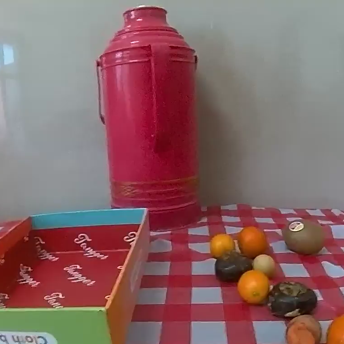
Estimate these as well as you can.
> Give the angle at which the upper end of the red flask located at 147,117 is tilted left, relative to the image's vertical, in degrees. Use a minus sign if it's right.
5
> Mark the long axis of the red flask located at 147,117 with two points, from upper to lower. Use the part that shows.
138,7 and 157,230
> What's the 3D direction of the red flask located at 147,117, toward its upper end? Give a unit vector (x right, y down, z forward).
[-0.07, -0.98, -0.18]
